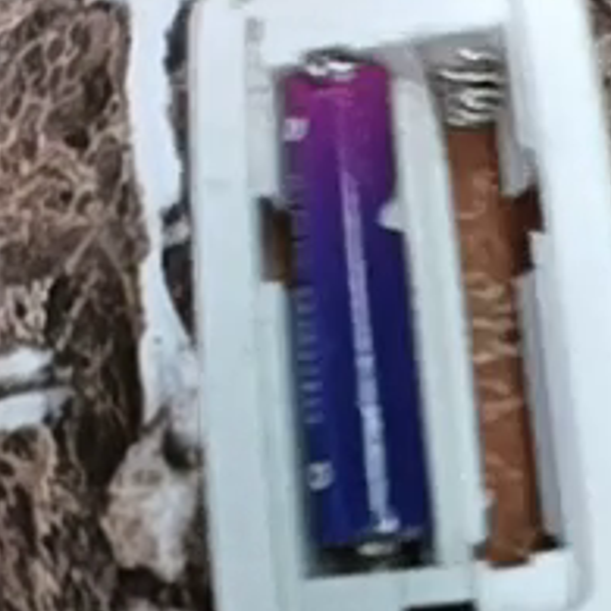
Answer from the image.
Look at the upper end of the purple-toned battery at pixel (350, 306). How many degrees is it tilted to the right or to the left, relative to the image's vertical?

Left by 5 deg

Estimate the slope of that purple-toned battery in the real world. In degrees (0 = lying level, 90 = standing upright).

1 deg

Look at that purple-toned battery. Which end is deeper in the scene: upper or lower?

Upper

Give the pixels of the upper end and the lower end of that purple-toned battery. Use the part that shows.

(330, 56) and (374, 556)

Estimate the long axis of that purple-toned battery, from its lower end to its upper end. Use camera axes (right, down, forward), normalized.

x=-0.08, y=-0.94, z=0.34

